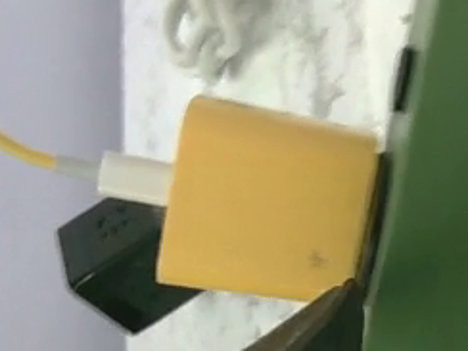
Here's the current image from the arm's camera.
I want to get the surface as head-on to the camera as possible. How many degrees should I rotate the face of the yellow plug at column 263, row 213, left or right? Turn it right by 11°
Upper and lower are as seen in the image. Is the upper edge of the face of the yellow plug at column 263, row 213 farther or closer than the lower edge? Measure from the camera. Closer
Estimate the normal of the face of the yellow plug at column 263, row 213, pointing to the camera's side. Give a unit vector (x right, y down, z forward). (-0.23, 0.12, -0.97)
